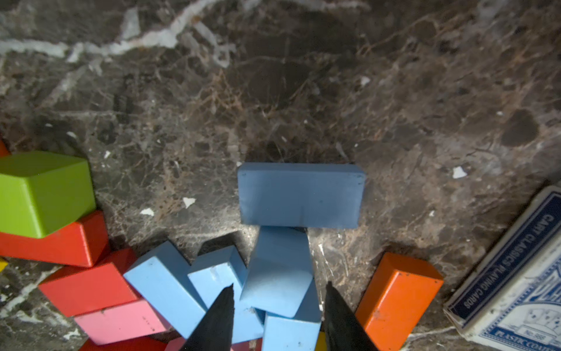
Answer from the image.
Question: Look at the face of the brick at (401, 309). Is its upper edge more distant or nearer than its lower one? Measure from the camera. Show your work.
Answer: Normal (right, down, forward): [-0.05, 0.32, -0.95]
Result: nearer

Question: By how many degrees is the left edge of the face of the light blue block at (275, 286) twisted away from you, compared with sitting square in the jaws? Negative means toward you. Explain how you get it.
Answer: Normal (right, down, forward): [-0.03, 0.30, -0.95]
Line between the fingertips: [1.00, 0.01, 0.01]
Result: 2

